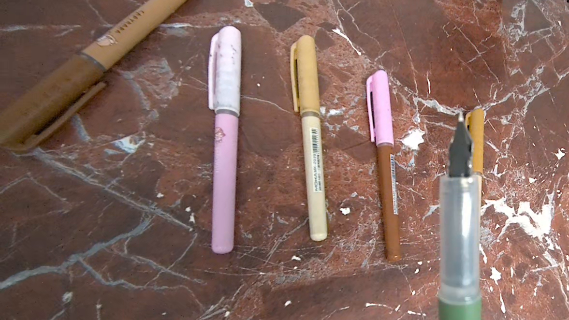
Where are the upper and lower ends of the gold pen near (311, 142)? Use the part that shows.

(300, 34) and (320, 240)

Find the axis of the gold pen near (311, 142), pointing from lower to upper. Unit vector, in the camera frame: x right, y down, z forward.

[-0.05, -0.94, 0.35]

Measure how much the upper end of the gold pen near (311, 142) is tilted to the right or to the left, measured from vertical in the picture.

Left by 6°.

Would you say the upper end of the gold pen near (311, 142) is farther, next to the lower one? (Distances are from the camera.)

Yep.

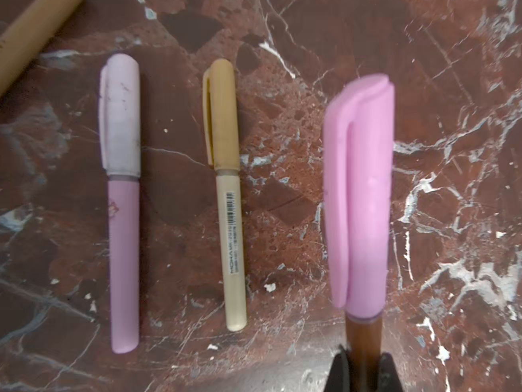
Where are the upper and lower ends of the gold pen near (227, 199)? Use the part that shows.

(216, 57) and (238, 330)

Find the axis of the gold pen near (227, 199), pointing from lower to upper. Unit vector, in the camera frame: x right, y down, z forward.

[-0.07, -0.99, 0.13]

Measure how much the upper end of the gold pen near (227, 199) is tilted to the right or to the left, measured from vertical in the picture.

Left by 5°.

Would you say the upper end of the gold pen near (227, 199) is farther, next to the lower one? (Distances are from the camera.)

Yep.

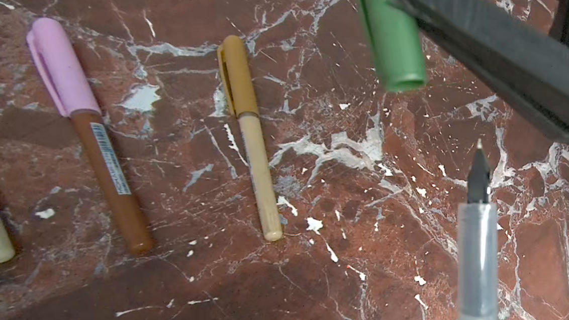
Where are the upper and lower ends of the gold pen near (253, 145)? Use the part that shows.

(226, 35) and (276, 240)

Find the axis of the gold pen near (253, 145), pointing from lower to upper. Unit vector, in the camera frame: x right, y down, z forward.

[-0.18, -0.87, 0.46]

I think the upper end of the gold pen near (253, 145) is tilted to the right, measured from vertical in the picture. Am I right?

Nope.

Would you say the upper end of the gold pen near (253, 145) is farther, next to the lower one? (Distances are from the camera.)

Yep.

